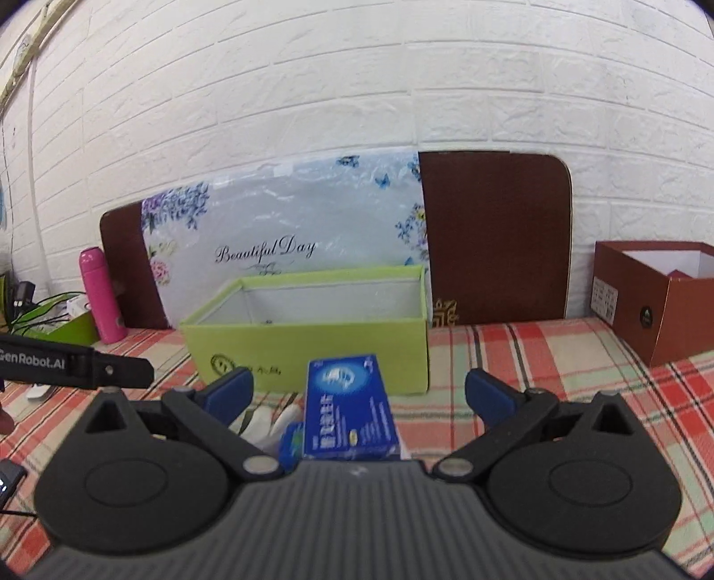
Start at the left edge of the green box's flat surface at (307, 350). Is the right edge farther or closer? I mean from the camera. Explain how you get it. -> Normal (right, down, forward): (-0.17, 0.40, -0.90)
Result: Closer
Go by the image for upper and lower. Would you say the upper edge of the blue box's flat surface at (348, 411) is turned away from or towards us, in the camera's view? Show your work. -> Normal (right, down, forward): (-0.09, -0.94, -0.34)
Result: Away from us
